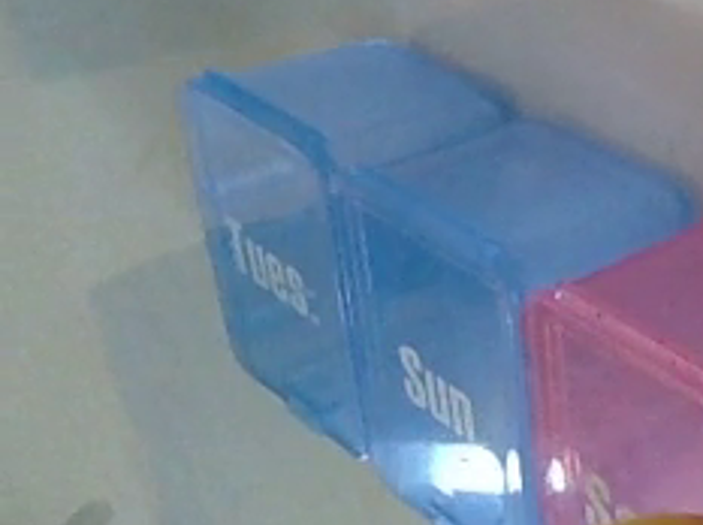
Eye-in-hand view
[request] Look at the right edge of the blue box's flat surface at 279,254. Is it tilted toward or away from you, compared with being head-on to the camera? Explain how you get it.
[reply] Normal (right, down, forward): [-0.85, 0.35, -0.40]
Result: Toward me.
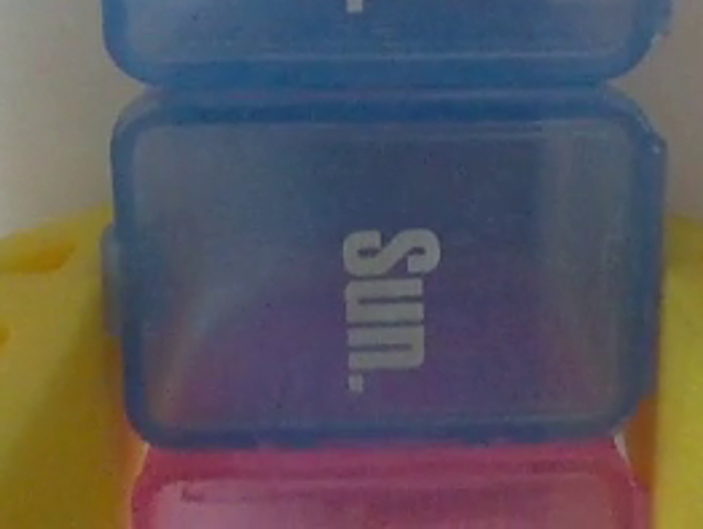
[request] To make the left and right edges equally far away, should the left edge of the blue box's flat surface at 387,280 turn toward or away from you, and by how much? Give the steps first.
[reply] Normal (right, down, forward): [0.01, 0.45, -0.89]
Result: Turn it away from me by 3 degrees.
